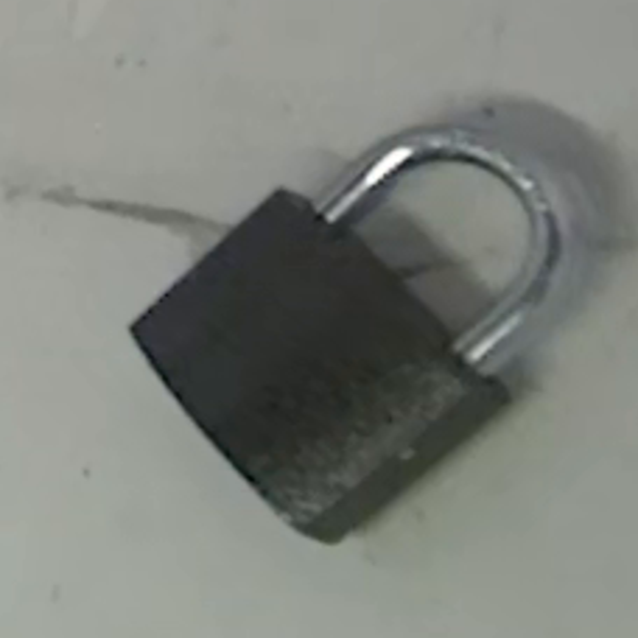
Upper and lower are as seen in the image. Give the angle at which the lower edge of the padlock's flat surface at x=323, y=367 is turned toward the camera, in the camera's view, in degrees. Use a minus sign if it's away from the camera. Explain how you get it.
Normal (right, down, forward): (-0.47, -0.19, -0.86)
Result: 12
